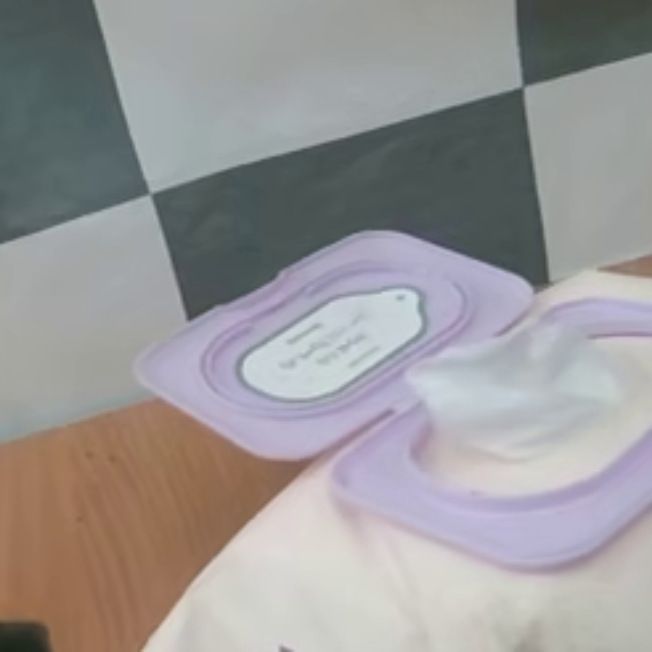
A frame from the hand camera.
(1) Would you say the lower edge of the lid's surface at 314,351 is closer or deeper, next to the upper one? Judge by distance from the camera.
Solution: closer
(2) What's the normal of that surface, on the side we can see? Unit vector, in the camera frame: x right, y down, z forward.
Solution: (-0.06, -0.84, -0.54)
